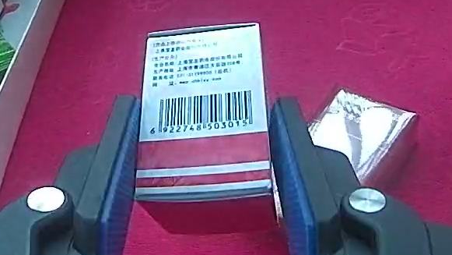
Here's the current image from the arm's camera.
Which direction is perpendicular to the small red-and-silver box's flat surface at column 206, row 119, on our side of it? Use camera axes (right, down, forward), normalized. [-0.17, -0.45, -0.88]
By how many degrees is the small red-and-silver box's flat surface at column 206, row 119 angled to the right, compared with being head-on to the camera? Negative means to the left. -13
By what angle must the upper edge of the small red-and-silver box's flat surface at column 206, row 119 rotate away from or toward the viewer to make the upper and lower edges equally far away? turn it toward the viewer by 28°
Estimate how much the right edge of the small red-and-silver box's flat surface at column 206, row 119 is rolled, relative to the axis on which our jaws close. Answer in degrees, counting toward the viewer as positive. 12
